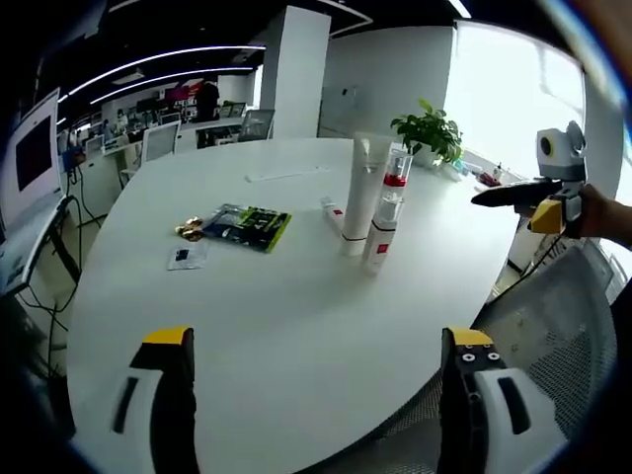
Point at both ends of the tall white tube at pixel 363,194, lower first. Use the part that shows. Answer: 349,255 and 375,133
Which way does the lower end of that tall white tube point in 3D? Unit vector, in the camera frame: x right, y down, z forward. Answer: [-0.10, 0.82, 0.57]
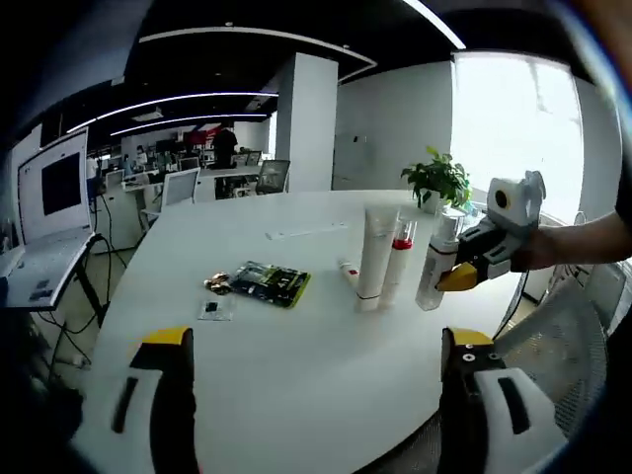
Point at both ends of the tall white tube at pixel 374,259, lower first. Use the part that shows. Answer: 363,312 and 383,205
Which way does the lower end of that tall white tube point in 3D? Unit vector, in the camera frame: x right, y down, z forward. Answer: [-0.04, 0.93, 0.37]
